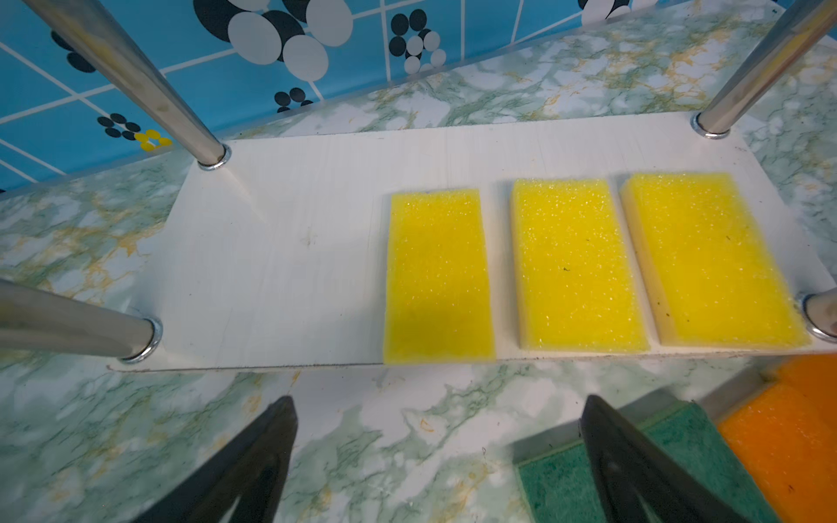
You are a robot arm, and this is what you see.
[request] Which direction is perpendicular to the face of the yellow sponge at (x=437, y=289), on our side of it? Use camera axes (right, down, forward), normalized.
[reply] (-0.10, -0.40, -0.91)
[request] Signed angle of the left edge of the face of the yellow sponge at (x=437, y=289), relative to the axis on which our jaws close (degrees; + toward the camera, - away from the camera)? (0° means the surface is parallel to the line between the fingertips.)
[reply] -3
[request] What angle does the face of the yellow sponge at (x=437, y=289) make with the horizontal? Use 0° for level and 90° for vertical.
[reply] 1°
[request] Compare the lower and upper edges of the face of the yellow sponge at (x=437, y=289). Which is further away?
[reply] Upper
